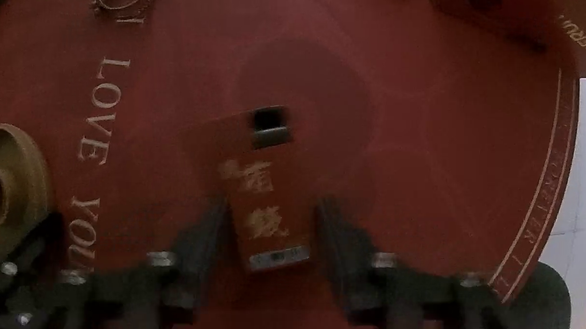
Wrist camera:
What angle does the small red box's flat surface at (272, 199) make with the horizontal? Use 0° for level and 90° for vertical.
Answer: 3°
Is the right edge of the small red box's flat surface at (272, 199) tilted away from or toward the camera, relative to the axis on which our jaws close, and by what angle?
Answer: away from the camera by 2°
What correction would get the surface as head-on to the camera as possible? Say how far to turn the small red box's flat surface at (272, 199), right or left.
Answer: turn it left by 2°
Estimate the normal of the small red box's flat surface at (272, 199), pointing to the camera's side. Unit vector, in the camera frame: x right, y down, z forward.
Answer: [0.11, 0.00, -0.99]
